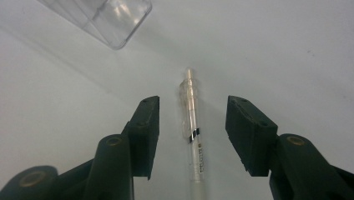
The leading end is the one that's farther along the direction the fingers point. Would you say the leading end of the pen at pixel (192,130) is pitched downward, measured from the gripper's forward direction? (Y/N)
N

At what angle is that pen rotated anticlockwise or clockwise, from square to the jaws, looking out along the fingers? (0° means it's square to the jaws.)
anticlockwise by 7 degrees

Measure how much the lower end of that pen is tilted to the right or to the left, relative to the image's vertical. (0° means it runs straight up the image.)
right by 6 degrees

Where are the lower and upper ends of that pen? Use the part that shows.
(200,199) and (185,69)

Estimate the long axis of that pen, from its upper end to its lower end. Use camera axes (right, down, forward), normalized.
x=0.10, y=0.98, z=-0.15

